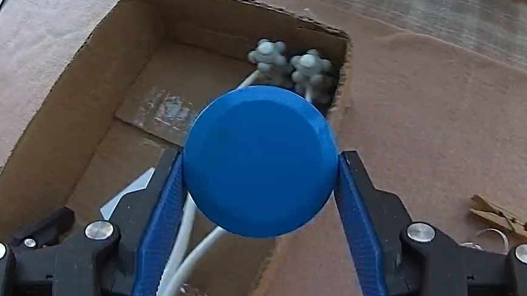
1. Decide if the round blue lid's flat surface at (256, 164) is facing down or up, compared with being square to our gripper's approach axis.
Up.
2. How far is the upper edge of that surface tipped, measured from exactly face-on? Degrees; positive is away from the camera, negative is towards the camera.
-5
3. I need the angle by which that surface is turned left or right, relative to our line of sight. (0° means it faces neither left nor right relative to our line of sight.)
Left by 3°.
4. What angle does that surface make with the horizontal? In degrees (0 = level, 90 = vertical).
24°.
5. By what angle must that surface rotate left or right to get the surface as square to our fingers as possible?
Turn it right by 3°.
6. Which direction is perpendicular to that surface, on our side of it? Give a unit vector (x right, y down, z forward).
[-0.03, 0.04, -1.00]
